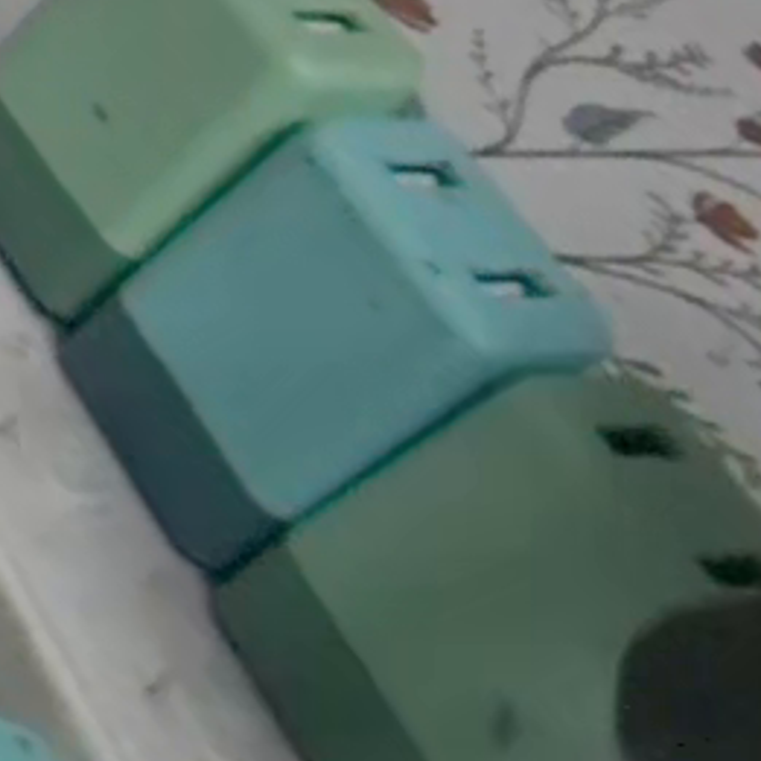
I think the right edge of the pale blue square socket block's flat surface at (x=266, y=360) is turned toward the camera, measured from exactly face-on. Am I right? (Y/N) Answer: Y
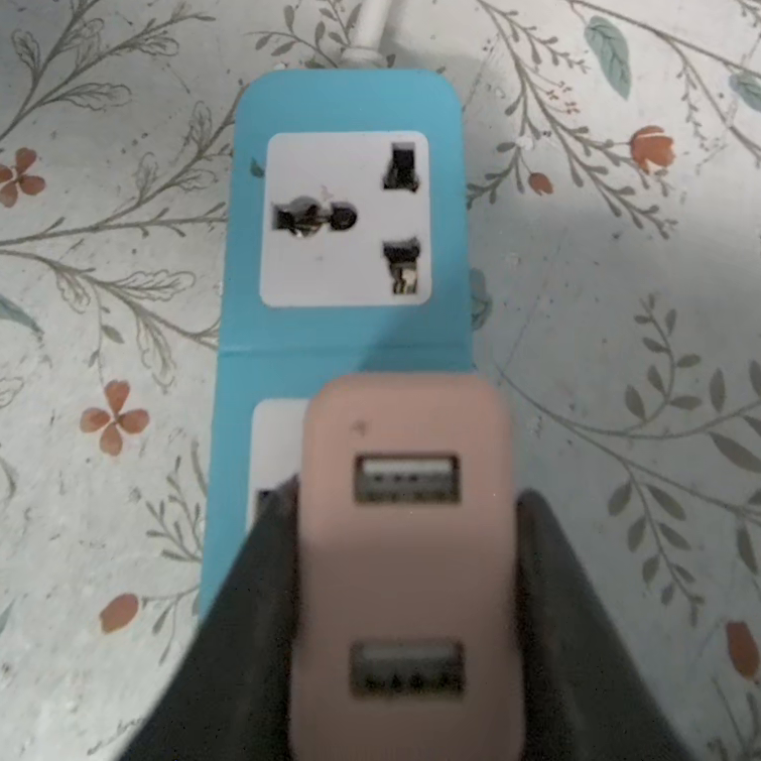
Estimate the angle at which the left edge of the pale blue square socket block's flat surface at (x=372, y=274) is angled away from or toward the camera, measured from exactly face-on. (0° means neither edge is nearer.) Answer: Away by 3 deg
